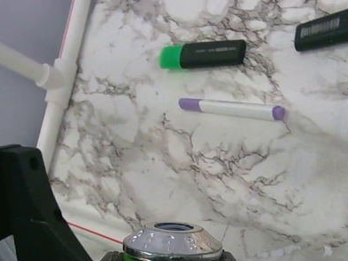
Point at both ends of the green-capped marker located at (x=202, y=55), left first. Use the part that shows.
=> (x=159, y=60) and (x=246, y=51)
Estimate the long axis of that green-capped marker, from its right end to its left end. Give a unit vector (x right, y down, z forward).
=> [-0.77, -0.04, 0.64]
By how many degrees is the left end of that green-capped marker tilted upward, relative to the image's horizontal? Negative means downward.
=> -6
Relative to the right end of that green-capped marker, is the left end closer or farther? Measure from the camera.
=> Farther
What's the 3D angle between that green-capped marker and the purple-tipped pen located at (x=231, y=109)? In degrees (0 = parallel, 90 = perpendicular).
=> 6 deg
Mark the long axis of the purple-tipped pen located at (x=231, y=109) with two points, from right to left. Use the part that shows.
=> (x=285, y=114) and (x=178, y=103)
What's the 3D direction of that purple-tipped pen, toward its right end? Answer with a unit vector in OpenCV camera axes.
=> [0.71, 0.11, -0.69]
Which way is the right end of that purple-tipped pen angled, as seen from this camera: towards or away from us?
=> Towards
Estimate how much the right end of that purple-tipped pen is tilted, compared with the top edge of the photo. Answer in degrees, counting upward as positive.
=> -6
